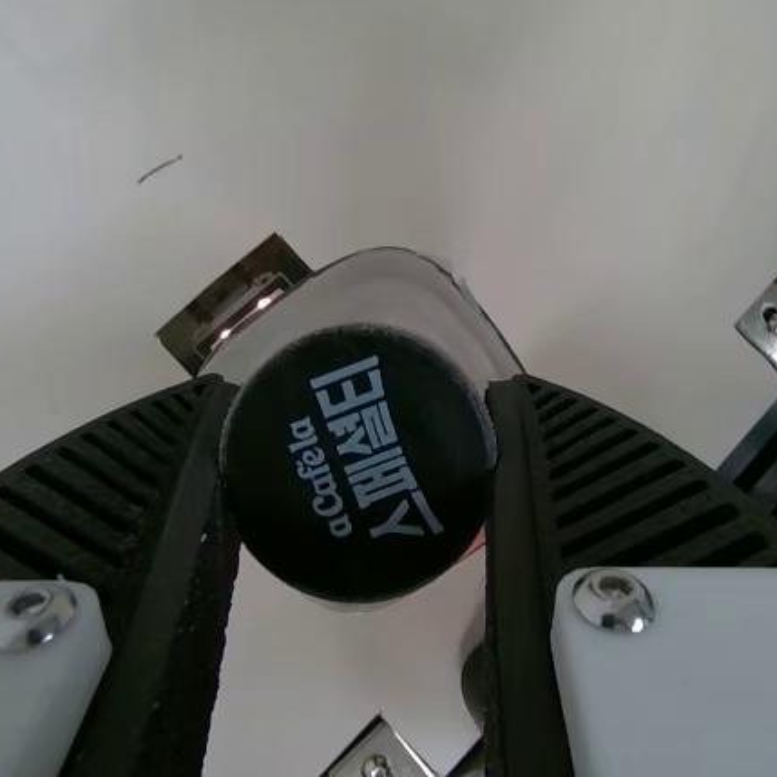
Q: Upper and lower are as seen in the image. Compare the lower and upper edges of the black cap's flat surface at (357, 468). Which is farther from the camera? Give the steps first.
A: Normal (right, down, forward): [-0.02, 0.23, -0.97]
Result: lower
